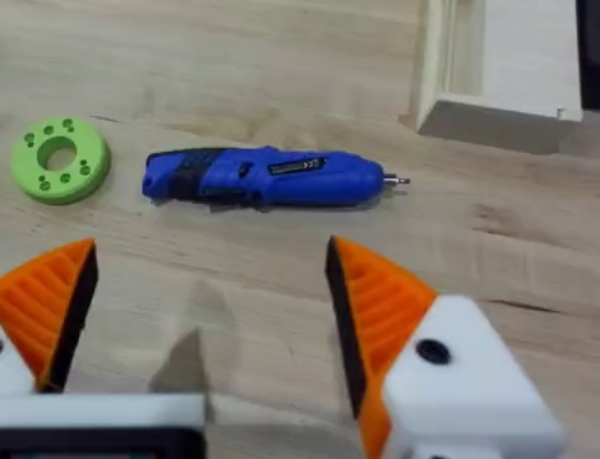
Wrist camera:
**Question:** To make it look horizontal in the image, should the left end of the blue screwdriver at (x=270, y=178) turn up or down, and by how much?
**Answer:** turn it down by 3 degrees

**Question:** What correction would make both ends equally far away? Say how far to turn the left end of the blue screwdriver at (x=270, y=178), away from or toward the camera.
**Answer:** 0 degrees

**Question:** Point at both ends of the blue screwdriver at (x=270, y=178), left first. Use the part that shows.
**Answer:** (x=142, y=172) and (x=408, y=185)

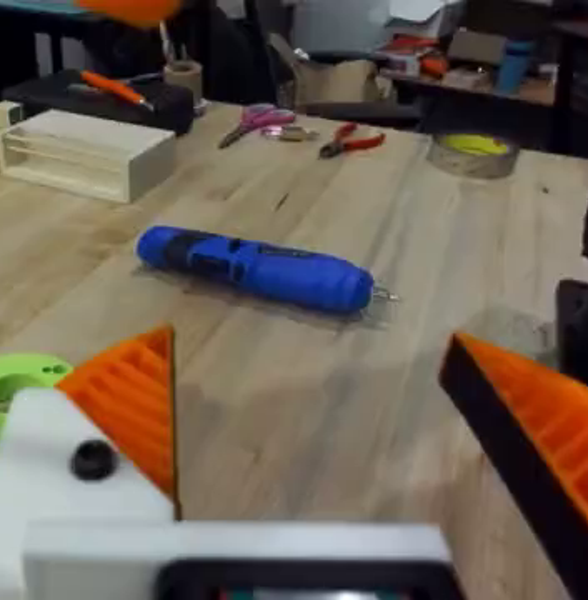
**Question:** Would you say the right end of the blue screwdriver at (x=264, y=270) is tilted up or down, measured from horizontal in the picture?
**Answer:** down

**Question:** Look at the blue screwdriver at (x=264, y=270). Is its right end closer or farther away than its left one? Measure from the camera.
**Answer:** closer

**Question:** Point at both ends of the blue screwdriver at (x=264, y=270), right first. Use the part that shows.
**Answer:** (x=397, y=303) and (x=138, y=239)

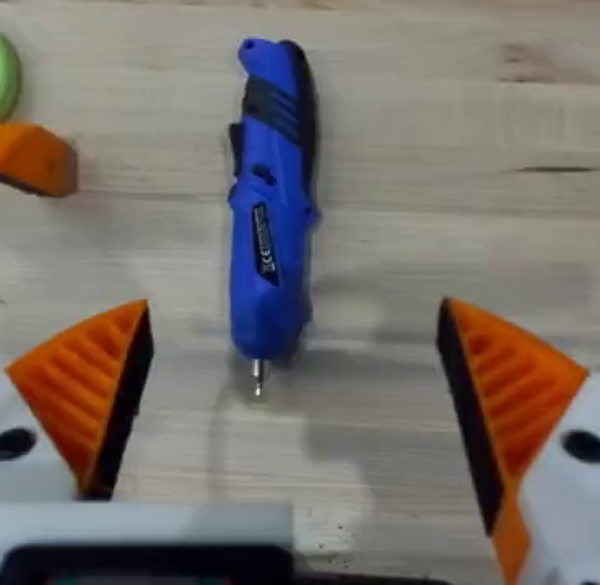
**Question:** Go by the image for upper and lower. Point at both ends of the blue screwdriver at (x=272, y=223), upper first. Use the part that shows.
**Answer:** (x=277, y=40) and (x=266, y=395)

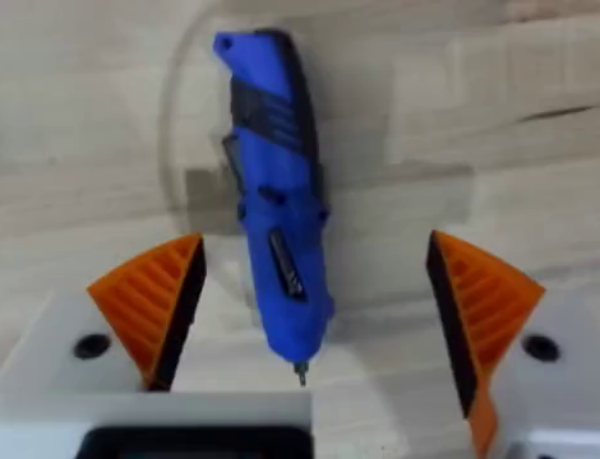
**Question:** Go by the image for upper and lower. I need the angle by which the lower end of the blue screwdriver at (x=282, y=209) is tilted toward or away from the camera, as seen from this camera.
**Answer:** away from the camera by 13 degrees

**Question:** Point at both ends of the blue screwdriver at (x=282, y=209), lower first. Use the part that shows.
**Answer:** (x=303, y=385) and (x=260, y=27)

